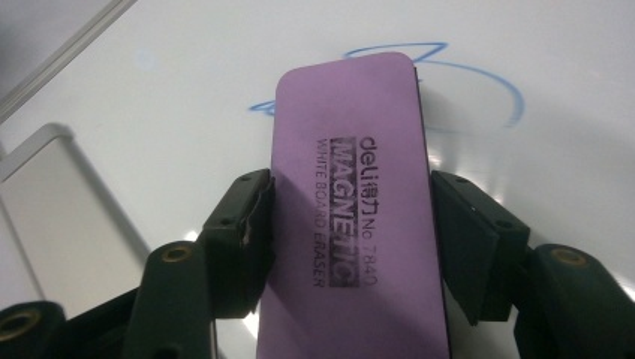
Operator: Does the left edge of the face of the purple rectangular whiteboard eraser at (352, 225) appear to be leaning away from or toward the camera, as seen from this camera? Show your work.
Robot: Normal (right, down, forward): (-0.26, -0.31, -0.91)
Result: Away from the camera
